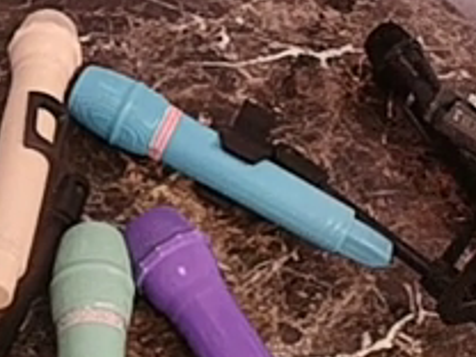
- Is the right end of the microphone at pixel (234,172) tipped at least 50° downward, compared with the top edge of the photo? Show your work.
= Ends: right (391,263); left (75,84)
Result: no
